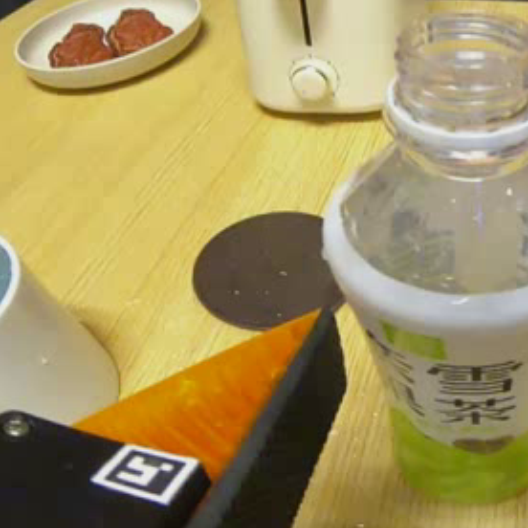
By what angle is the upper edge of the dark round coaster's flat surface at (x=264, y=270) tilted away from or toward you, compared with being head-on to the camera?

41° away

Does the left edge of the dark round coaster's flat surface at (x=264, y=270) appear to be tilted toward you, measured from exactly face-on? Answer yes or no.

no

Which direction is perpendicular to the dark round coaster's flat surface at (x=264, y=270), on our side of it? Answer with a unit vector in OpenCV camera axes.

[-0.28, -0.64, -0.72]

